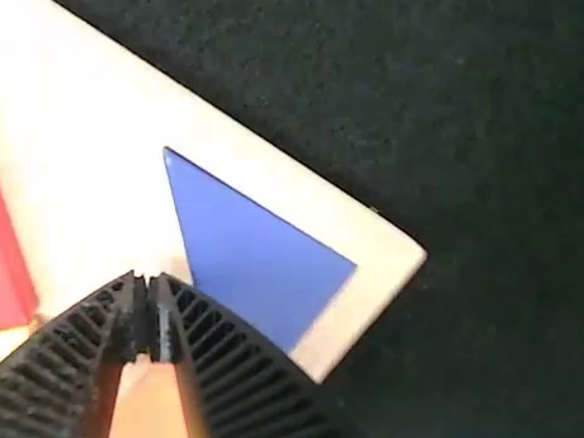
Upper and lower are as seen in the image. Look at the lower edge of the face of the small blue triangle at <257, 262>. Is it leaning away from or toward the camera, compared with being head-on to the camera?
Away from the camera.
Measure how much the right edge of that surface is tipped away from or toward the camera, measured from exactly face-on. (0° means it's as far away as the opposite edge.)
Away from the camera by 6 degrees.
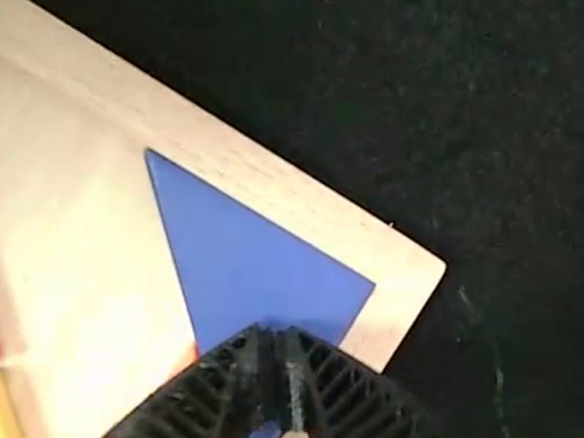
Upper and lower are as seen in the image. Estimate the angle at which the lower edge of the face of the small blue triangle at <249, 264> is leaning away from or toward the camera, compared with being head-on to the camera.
Away from the camera by 11 degrees.
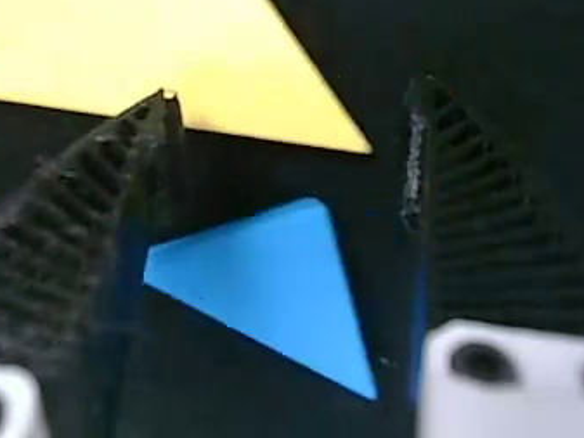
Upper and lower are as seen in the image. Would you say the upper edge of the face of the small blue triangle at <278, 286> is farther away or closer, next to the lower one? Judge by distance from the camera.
Closer.
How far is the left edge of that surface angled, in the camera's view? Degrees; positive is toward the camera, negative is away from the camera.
5
